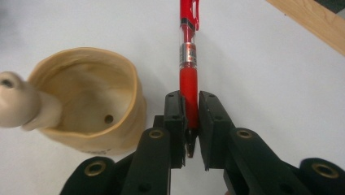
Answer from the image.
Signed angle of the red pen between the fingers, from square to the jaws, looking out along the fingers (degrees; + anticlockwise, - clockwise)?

2

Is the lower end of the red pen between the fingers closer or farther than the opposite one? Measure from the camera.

Closer

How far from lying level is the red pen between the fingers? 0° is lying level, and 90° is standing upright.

14°

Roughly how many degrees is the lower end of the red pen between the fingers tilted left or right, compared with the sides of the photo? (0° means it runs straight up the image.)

Right by 3°

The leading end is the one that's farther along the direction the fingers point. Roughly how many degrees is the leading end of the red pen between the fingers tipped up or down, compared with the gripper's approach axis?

Up by 61°

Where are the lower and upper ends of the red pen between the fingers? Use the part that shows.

(193,157) and (185,0)

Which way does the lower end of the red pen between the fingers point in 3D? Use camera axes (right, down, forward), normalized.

(0.03, 0.98, -0.19)

